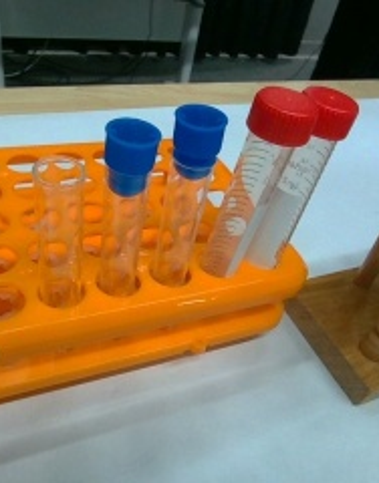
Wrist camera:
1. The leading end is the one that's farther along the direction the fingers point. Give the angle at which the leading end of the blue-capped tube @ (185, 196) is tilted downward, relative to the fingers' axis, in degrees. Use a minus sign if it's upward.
62
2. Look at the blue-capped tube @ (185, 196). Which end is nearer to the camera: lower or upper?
The upper end.
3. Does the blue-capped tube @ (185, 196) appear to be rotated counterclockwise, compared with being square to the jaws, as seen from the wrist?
No.
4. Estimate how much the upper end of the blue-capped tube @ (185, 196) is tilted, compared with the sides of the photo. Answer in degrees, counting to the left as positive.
-13
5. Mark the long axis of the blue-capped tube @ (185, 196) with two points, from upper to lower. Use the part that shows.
(205, 105) and (165, 284)
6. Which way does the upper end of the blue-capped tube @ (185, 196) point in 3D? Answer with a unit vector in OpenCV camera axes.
(0.18, -0.69, -0.70)
